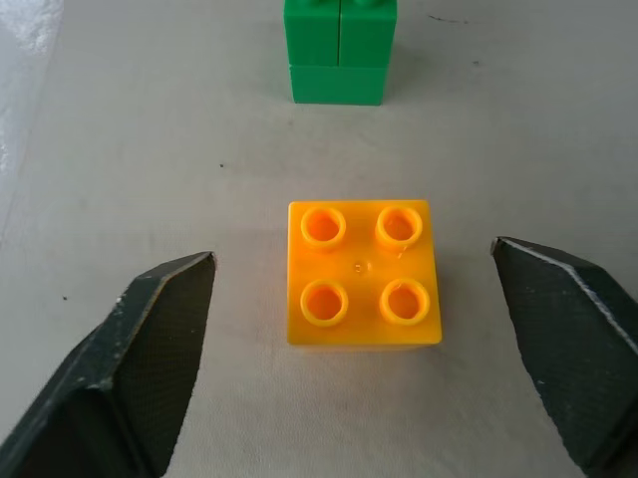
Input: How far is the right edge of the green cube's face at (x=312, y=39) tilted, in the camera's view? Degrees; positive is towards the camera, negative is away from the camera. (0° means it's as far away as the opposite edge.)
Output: 5
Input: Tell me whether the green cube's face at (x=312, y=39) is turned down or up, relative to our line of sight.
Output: down
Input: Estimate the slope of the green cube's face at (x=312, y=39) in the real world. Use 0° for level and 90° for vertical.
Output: 86°
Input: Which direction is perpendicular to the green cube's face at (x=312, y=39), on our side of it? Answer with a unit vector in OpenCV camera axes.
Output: [-0.06, 0.92, -0.39]
